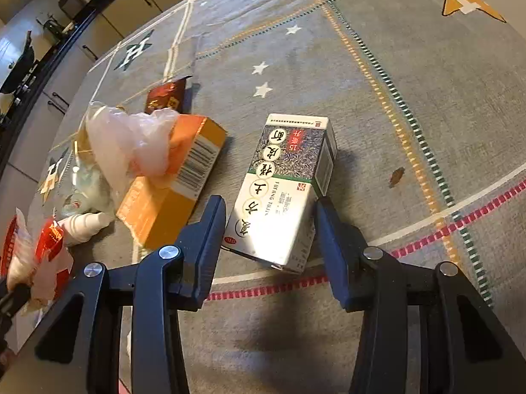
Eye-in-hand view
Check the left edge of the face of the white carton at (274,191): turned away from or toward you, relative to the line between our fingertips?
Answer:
Away
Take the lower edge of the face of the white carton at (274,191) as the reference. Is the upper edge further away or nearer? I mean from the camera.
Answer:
Further away
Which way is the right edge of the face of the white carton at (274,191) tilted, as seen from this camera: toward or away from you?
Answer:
Toward
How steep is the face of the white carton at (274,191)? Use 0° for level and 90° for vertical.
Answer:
3 degrees
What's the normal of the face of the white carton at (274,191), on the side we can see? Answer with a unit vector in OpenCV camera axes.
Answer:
(-0.36, -0.34, -0.87)
